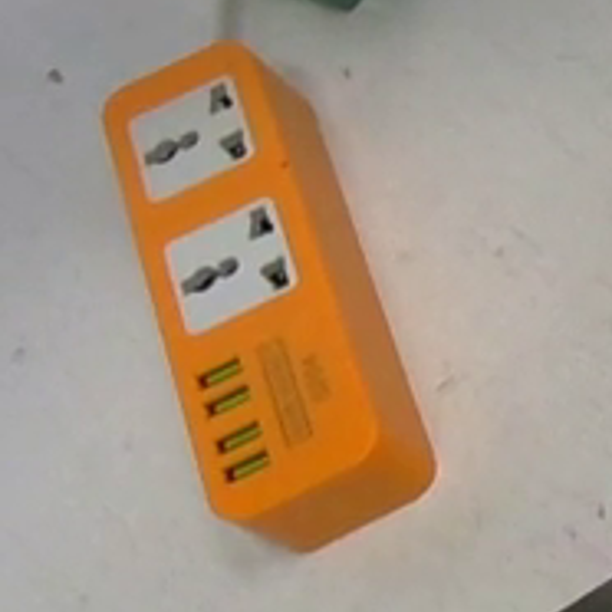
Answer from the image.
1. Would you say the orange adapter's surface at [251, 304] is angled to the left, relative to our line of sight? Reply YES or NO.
YES
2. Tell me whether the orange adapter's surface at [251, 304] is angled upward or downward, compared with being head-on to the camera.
Up.
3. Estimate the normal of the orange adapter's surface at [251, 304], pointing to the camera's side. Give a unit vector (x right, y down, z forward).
[-0.53, -0.42, -0.74]
